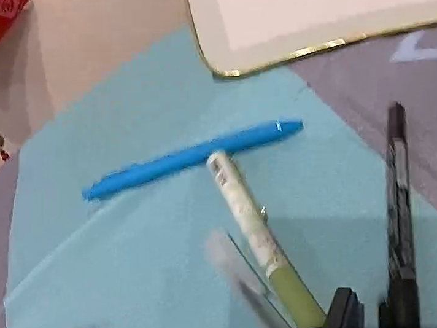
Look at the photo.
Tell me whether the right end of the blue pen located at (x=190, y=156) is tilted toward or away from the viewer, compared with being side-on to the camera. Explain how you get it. Ends: right (x=302, y=123); left (x=82, y=196)
Axis, left to right (right, down, forward): (0.91, -0.26, -0.32)
Result: toward
